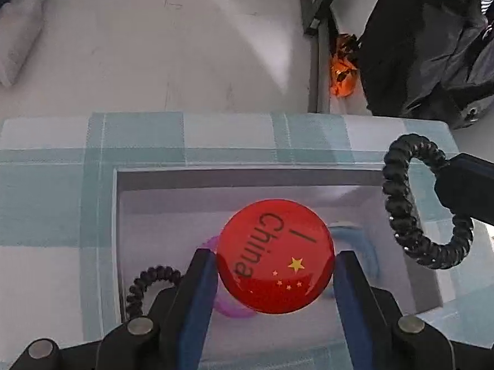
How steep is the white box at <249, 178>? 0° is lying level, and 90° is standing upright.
1 degree
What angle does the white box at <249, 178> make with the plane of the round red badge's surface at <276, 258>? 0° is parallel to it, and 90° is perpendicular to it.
21 degrees
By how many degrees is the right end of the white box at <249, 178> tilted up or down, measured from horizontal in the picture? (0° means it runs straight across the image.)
up by 1 degree
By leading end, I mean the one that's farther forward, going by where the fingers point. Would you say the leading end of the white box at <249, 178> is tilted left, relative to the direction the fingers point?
no
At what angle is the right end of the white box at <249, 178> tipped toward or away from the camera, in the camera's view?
away from the camera by 18 degrees
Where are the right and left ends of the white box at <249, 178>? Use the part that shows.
<382, 175> and <116, 181>
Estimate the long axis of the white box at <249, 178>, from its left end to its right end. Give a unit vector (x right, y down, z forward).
(0.96, -0.03, 0.26)
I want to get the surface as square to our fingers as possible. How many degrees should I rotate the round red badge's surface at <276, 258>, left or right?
turn it right by 5 degrees
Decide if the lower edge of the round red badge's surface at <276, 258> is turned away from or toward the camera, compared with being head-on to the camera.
toward the camera
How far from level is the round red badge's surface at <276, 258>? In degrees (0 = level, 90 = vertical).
22 degrees
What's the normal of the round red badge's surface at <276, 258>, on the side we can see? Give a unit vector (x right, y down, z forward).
(-0.13, -0.37, -0.92)
